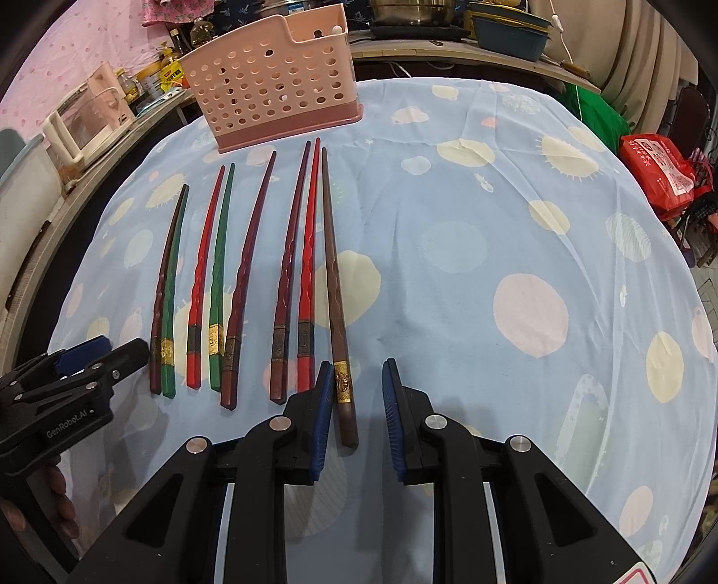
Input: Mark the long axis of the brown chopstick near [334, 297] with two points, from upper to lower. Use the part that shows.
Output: [324, 147] and [351, 447]
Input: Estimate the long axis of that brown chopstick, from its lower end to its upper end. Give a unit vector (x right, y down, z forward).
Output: x=-0.12, y=-0.83, z=0.55
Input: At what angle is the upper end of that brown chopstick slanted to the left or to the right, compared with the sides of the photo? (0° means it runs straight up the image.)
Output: left by 5 degrees
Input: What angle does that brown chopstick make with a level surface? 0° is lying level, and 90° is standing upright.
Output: 1 degree
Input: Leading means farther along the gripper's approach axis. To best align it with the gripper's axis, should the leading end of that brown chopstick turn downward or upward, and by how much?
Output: turn it down by 44 degrees
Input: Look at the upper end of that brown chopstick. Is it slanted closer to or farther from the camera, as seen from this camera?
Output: farther
